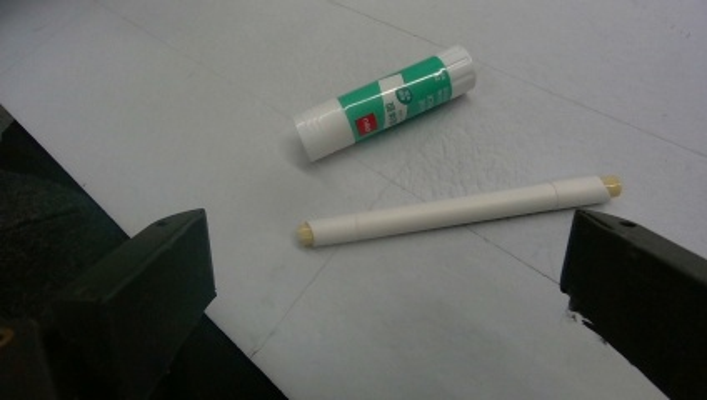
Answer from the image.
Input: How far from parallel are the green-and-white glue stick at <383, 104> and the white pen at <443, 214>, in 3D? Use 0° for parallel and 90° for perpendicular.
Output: 16°
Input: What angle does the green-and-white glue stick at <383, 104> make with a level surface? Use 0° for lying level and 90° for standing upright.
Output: 0°
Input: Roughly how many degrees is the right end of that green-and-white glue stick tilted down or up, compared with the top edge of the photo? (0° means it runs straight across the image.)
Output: up by 24°
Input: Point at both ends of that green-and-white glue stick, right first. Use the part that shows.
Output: <474, 64> and <299, 140>
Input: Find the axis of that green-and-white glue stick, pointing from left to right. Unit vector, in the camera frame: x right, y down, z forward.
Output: (0.91, -0.41, 0.02)
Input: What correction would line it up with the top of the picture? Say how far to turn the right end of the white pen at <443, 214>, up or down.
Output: turn it down by 9°
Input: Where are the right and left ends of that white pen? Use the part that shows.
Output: <621, 186> and <297, 236>
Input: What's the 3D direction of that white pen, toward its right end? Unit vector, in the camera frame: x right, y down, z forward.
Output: (0.98, -0.16, -0.10)
